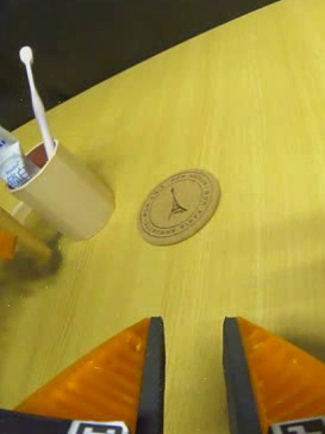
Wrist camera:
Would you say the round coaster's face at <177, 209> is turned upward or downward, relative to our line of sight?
Up
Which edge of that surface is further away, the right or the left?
Left
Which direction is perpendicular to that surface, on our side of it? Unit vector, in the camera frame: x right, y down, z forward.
x=-0.57, y=-0.54, z=-0.62
